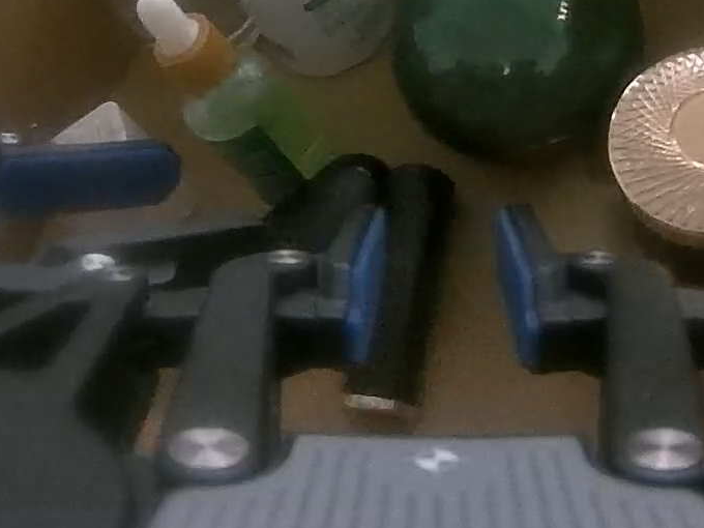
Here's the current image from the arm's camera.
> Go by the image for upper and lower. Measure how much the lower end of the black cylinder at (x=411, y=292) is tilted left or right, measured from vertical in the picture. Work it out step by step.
Ends: lower (x=395, y=419); upper (x=426, y=164)
Result: 7° left.
